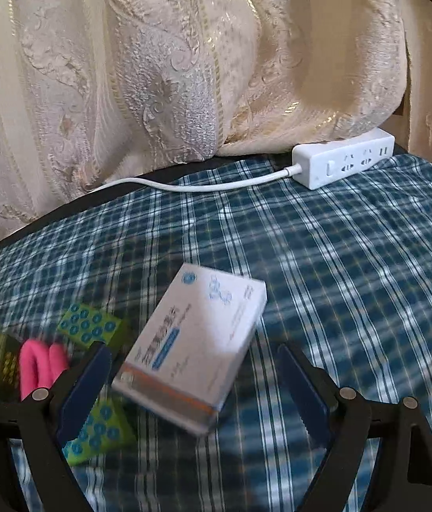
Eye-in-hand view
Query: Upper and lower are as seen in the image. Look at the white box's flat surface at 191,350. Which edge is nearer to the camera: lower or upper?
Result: Lower
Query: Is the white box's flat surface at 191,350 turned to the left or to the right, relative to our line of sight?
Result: Left
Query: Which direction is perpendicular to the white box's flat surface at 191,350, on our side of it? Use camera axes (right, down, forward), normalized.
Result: x=-0.17, y=-0.66, z=-0.73
